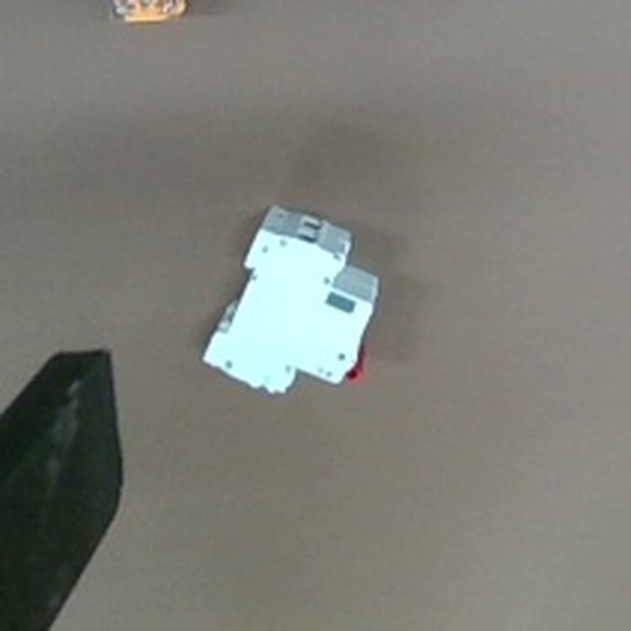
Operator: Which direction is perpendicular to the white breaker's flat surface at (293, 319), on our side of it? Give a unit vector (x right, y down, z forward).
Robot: [-0.11, 0.37, -0.92]
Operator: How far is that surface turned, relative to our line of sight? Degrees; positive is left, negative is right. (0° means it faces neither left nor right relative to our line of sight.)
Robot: 8
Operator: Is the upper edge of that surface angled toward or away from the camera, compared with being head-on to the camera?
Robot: Toward the camera
